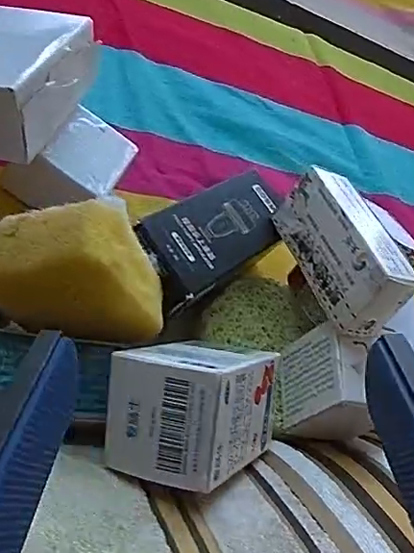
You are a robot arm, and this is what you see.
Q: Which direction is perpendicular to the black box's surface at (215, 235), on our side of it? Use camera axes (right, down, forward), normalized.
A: [0.51, -0.43, -0.75]
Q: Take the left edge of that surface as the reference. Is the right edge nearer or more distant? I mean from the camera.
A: more distant
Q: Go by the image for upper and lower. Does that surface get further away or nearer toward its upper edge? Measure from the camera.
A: further away
